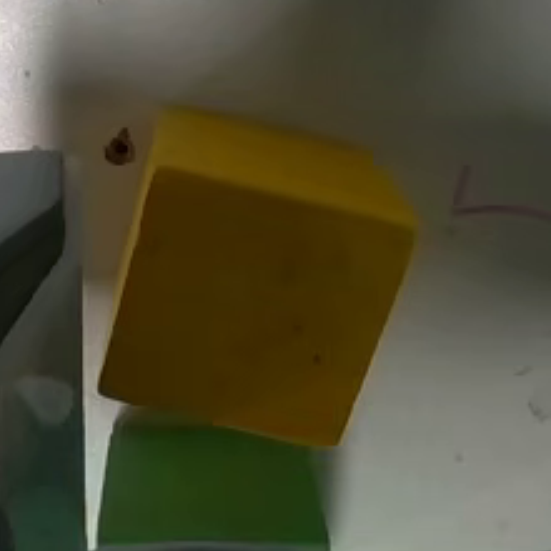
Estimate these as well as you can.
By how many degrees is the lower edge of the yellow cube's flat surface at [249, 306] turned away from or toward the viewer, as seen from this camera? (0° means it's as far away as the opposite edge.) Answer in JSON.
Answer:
{"direction": "away", "degrees": 23}
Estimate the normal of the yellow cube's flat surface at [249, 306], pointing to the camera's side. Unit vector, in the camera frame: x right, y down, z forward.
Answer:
(0.07, 0.36, -0.93)
